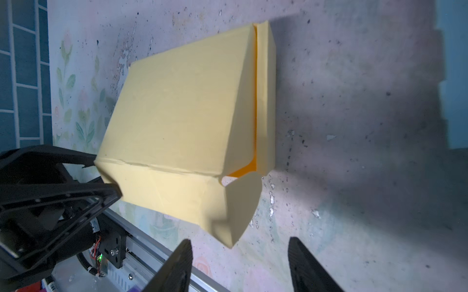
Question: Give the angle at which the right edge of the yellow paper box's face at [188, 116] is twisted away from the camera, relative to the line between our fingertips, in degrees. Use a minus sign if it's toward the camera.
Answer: -26

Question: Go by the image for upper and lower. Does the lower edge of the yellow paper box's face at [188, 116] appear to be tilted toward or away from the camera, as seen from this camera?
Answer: Toward.

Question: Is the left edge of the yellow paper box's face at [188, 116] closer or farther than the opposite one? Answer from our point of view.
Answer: Farther.

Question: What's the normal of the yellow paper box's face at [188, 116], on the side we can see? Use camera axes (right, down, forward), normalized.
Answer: (-0.45, -0.36, -0.82)

